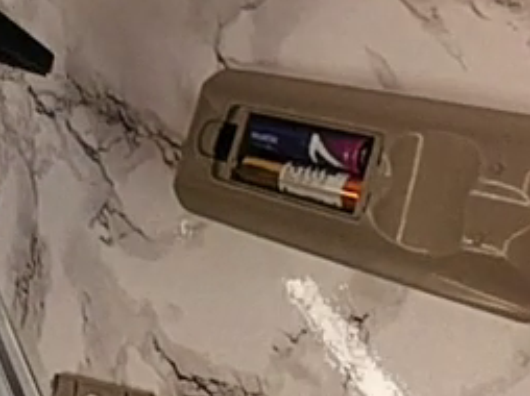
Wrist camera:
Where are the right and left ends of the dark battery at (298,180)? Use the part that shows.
(360,195) and (236,166)
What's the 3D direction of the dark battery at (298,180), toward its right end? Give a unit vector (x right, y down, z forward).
x=0.77, y=0.21, z=-0.61
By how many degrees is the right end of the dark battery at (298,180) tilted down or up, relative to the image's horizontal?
13 degrees down
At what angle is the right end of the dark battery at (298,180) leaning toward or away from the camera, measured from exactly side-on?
35 degrees toward the camera
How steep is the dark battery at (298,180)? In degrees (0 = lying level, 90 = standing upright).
1 degree
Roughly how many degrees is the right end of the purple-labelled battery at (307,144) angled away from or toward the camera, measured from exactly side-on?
38 degrees toward the camera
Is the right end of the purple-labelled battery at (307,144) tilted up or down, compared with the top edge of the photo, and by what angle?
11 degrees down
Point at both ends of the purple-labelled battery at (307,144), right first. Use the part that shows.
(369,155) and (245,132)
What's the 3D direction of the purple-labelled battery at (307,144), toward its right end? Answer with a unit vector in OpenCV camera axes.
x=0.74, y=0.20, z=-0.64
